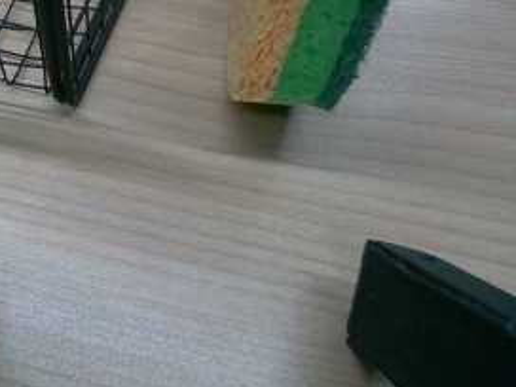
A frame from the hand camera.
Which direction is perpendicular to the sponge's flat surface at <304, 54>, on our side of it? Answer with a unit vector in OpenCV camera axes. [0.06, 0.64, -0.77]
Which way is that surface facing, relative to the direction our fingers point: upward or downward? downward
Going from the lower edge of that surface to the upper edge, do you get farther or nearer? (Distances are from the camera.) nearer
